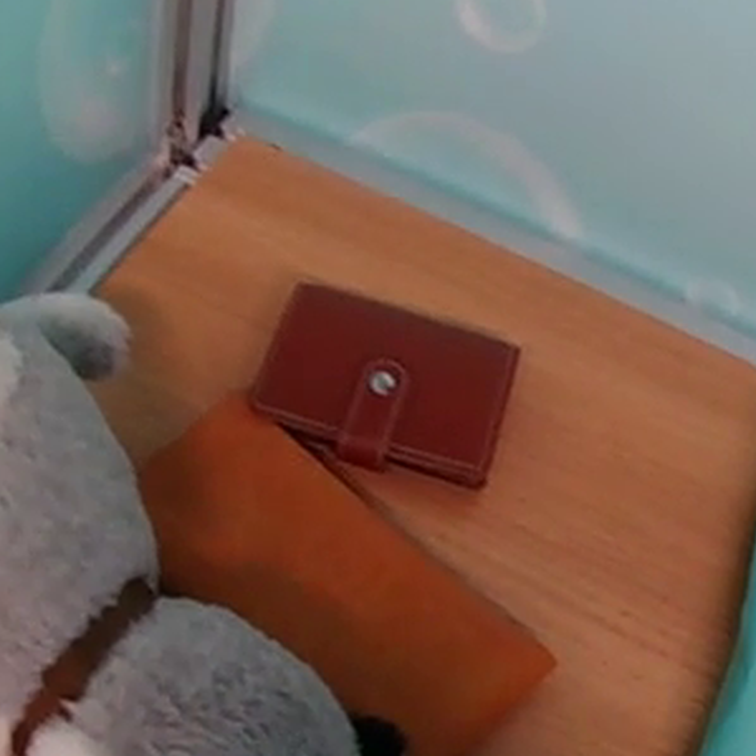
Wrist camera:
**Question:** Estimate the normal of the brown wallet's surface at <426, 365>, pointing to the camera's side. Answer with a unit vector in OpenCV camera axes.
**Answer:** x=0.07, y=-0.55, z=-0.83

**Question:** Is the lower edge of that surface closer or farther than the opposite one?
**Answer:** closer

